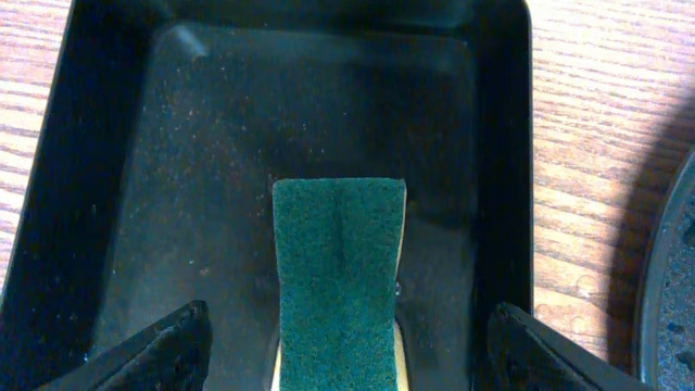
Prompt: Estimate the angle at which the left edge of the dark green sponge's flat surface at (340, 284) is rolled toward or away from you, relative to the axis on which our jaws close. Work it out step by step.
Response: Normal (right, down, forward): [0.02, -0.18, -0.98]
Line between the fingertips: [1.00, 0.01, -0.01]
Result: toward by 1°

